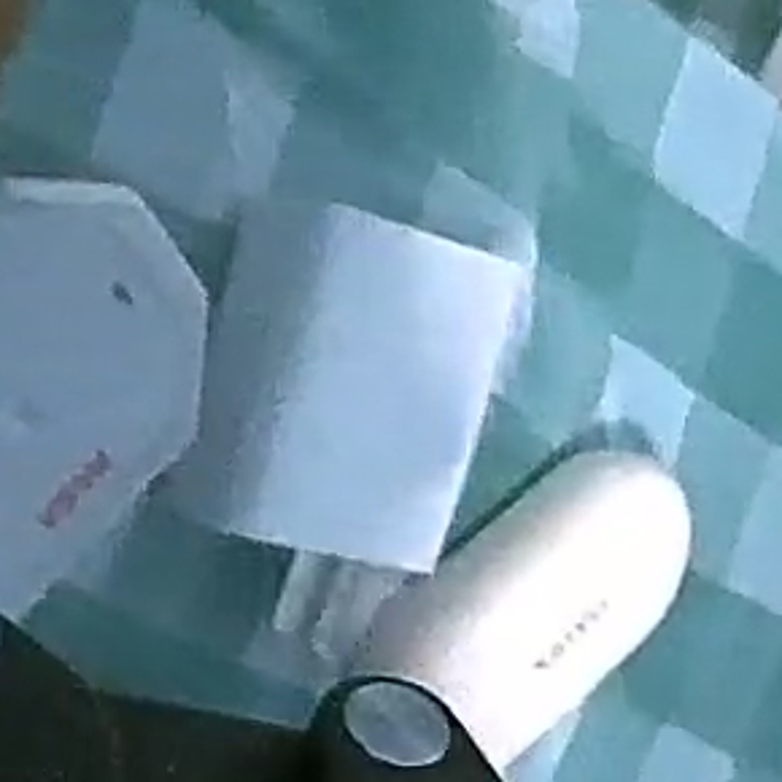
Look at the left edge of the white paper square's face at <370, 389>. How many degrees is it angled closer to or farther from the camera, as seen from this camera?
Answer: Closer by 37 degrees
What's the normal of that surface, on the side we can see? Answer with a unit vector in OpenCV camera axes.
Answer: [0.60, 0.20, -0.78]
